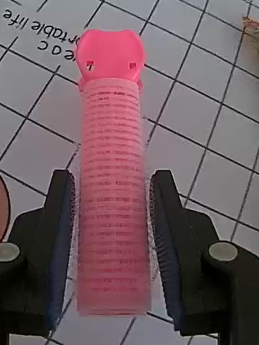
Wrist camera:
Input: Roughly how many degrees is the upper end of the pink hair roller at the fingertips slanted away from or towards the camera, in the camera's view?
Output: away from the camera by 19°
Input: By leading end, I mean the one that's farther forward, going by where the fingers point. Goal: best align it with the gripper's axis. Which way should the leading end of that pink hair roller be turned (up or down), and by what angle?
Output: turn it down by 45°
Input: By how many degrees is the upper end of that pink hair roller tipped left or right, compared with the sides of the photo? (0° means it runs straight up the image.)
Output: 0°
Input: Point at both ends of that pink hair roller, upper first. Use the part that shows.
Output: (111, 30) and (111, 316)
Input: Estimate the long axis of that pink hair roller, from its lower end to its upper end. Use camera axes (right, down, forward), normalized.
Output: [-0.02, -0.96, 0.29]
